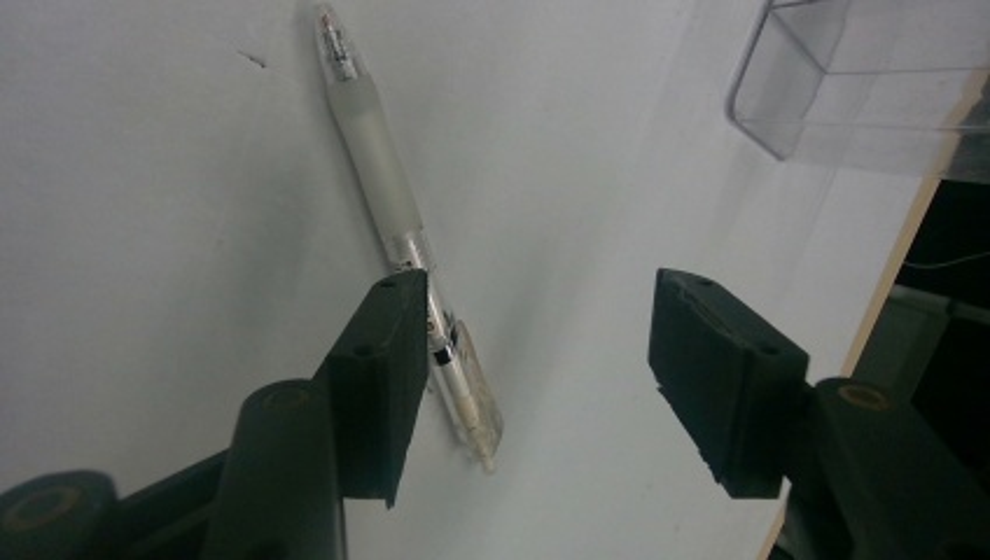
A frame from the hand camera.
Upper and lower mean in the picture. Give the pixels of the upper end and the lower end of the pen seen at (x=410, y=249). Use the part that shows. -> (x=320, y=5) and (x=493, y=470)
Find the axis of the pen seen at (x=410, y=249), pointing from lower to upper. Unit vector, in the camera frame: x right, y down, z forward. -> x=-0.25, y=-0.85, z=-0.47
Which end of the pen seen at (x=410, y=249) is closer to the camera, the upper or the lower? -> Upper.
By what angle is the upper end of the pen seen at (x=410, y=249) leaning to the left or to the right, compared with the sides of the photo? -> Left by 20 degrees.
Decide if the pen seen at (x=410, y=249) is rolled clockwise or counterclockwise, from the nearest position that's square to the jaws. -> CCW.
